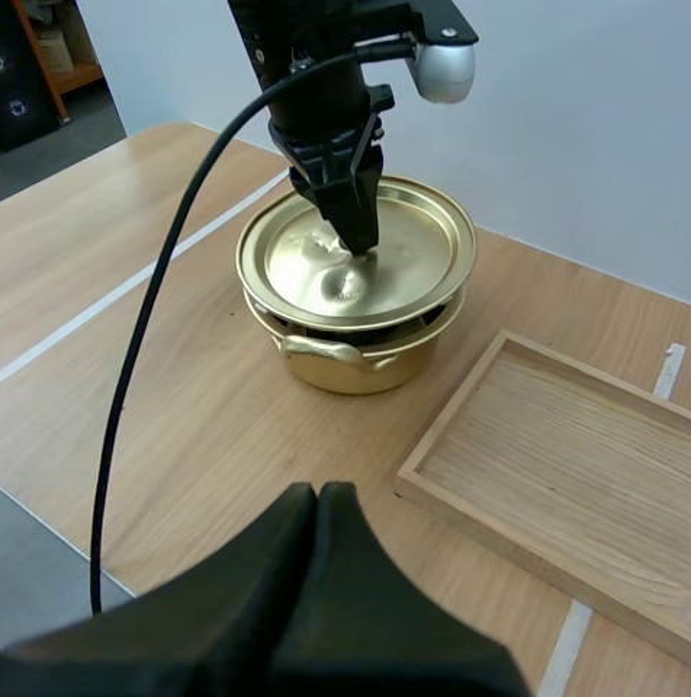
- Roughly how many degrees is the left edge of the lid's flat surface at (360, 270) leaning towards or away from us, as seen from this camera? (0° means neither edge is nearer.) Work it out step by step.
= Normal (right, down, forward): (-0.04, -0.67, -0.74)
Result: 2° away.
